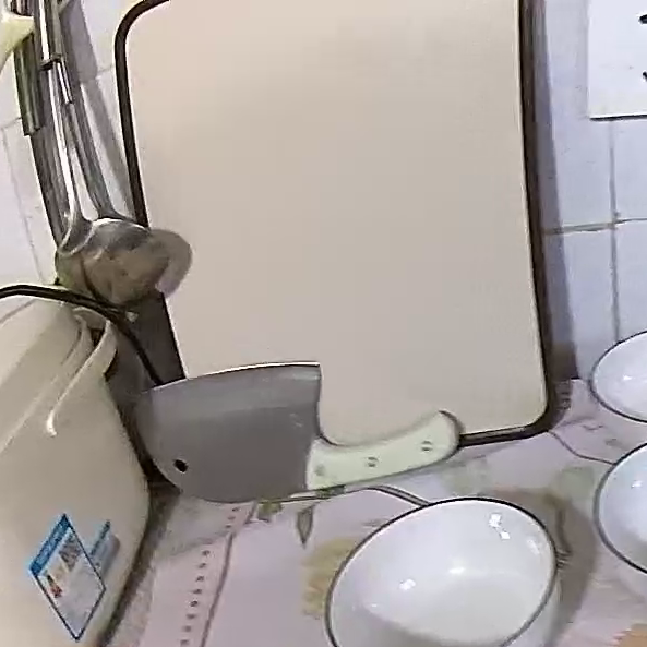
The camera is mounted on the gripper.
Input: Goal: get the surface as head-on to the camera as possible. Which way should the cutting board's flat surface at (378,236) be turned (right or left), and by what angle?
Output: Turn it 16 degrees right.
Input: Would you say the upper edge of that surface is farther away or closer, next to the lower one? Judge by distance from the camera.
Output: Closer.
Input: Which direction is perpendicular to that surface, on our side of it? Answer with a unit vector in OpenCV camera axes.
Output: [-0.31, 0.33, -0.89]
